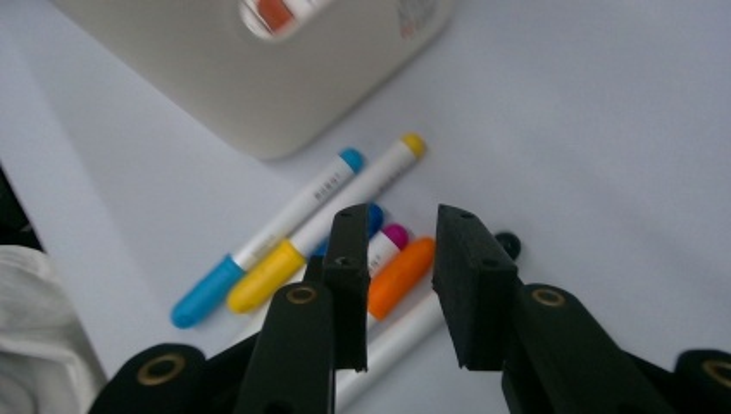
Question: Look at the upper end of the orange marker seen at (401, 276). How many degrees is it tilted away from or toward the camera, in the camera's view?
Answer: 2° away

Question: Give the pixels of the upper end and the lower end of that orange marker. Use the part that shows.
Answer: (434, 240) and (368, 312)

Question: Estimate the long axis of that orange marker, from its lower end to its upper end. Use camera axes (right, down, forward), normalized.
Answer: (0.69, -0.72, 0.10)

